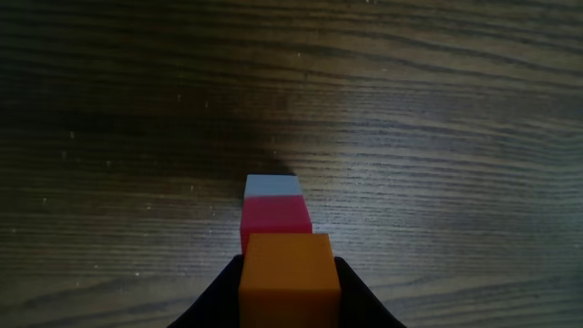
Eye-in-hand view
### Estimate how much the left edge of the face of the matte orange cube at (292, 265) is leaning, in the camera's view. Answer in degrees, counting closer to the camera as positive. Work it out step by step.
Normal (right, down, forward): x=0.03, y=-0.90, z=-0.43
Result: 3

